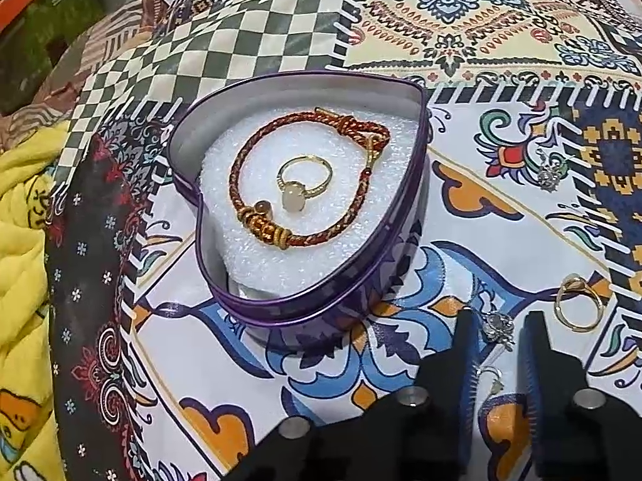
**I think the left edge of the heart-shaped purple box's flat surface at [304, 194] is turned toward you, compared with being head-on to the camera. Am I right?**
no

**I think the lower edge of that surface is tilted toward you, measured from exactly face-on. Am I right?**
yes

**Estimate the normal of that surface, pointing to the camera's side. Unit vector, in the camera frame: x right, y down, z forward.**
(-0.17, -0.55, -0.82)

